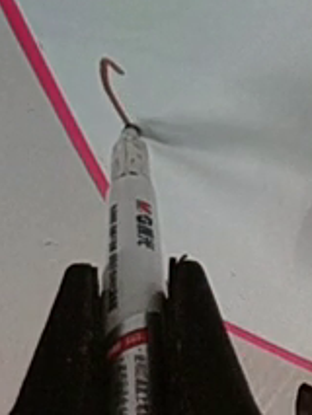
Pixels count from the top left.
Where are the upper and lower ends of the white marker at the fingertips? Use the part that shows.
(135, 125) and (131, 414)
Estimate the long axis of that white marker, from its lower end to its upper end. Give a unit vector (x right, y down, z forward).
[-0.02, -0.52, 0.86]
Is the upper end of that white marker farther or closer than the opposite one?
farther
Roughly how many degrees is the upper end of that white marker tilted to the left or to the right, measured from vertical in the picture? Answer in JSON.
{"direction": "right", "degrees": 1}
